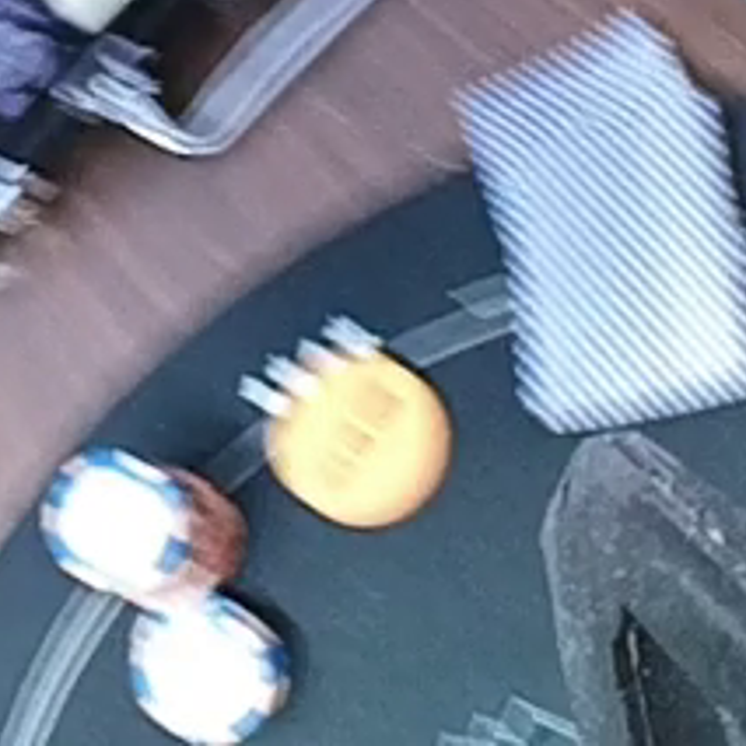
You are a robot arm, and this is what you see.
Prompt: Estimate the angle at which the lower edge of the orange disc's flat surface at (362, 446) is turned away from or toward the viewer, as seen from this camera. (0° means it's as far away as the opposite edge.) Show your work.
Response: Normal (right, down, forward): (-0.36, -0.15, -0.92)
Result: toward by 6 deg

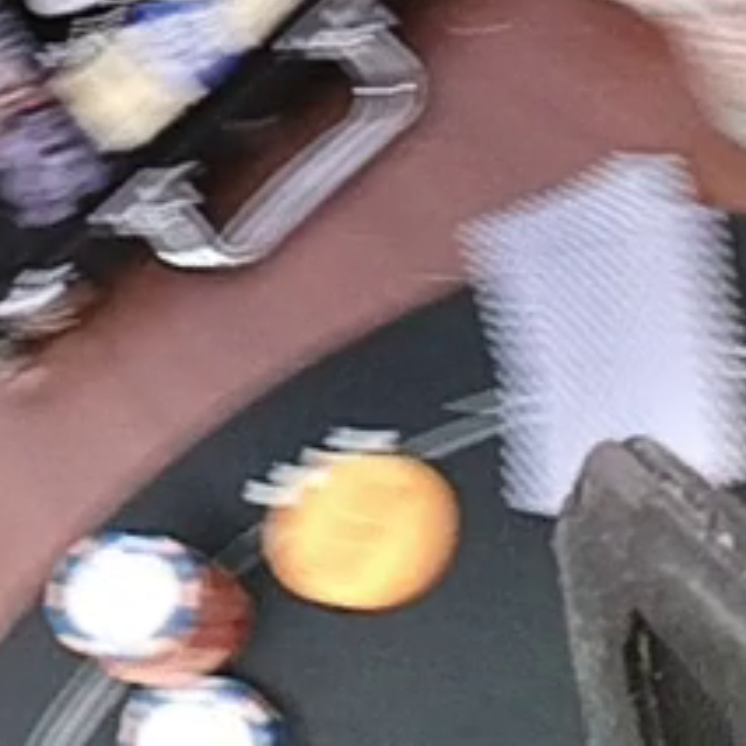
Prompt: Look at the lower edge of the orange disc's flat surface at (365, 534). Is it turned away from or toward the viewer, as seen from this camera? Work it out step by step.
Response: Normal (right, down, forward): (-0.37, -0.34, -0.87)
Result: toward

